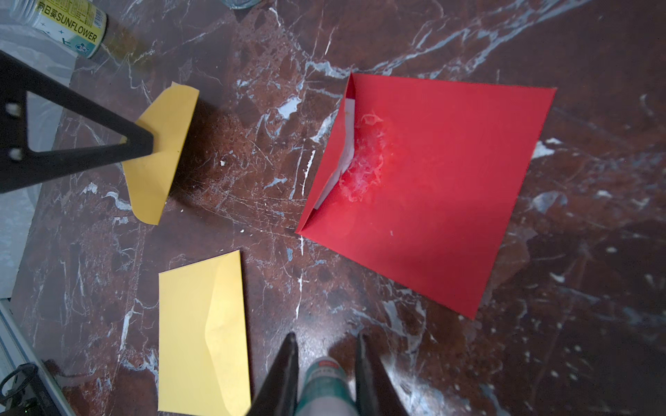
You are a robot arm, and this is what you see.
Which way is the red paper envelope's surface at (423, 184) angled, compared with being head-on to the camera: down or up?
Up
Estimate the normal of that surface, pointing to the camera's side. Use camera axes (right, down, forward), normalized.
x=-0.40, y=-0.16, z=-0.90
